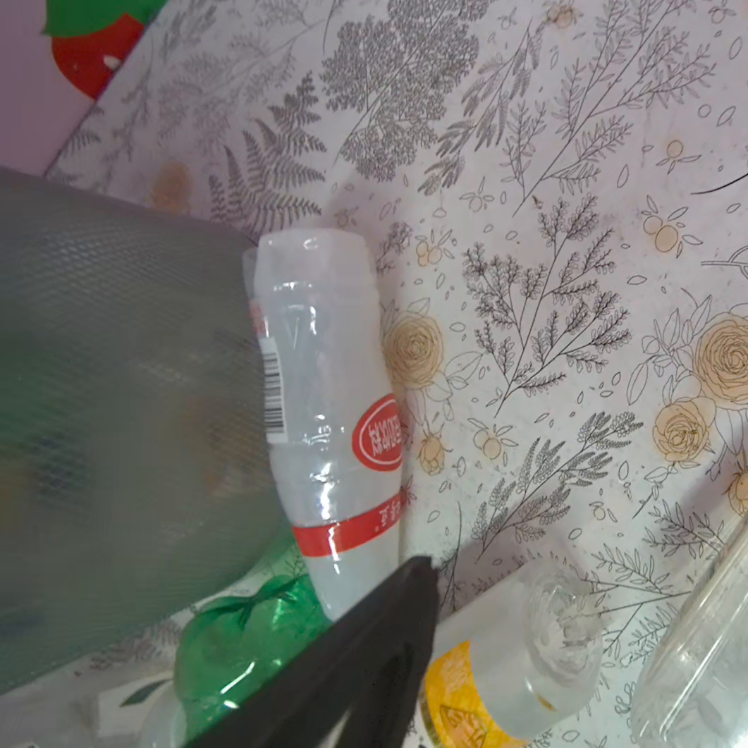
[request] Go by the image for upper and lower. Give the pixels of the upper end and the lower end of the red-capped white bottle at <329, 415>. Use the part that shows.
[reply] <301, 228> and <359, 610>
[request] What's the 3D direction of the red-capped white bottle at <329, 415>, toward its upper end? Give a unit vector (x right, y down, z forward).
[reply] x=-0.16, y=-0.99, z=-0.05
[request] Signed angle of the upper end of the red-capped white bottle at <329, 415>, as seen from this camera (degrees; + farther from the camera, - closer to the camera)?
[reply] -6
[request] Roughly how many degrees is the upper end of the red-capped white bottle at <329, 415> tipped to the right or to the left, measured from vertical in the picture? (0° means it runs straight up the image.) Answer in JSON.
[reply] {"direction": "left", "degrees": 9}
